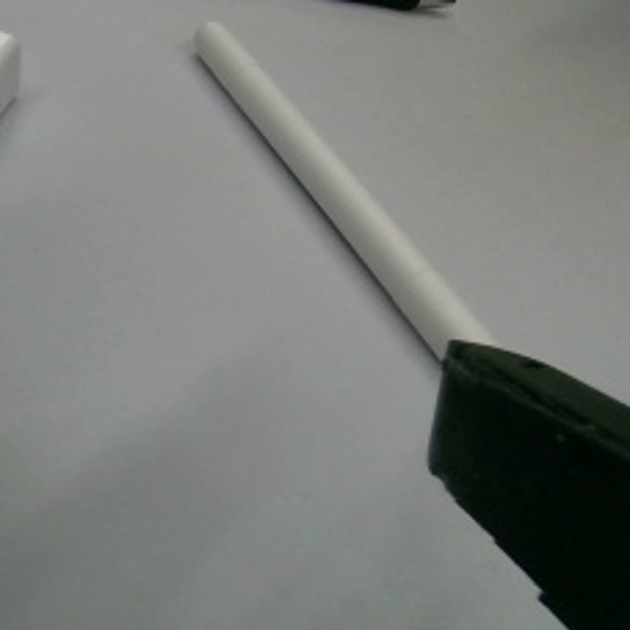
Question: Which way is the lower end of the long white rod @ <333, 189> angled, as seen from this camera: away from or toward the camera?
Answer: Toward

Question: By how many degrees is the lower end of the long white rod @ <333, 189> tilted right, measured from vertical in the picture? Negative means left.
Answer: 40

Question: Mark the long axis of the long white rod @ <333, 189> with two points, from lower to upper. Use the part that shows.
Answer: <472, 356> and <199, 29>

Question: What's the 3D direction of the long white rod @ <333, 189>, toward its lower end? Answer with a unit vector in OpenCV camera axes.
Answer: x=0.52, y=0.78, z=-0.33

